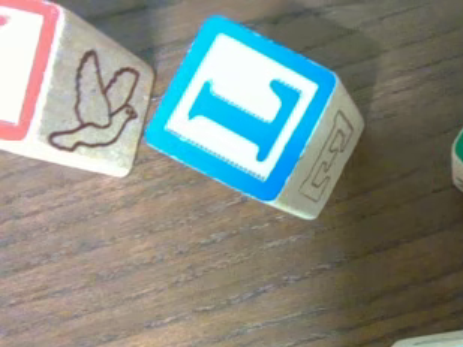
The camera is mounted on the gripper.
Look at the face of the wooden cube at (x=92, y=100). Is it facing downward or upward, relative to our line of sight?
down
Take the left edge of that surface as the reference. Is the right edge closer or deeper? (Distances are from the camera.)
deeper
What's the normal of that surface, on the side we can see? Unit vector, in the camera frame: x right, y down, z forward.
x=0.88, y=0.18, z=-0.45
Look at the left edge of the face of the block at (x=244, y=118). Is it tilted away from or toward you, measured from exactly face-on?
away
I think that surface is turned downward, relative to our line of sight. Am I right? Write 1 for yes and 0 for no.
0
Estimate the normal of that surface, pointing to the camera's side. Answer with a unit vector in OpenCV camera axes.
x=-0.39, y=-0.20, z=-0.90
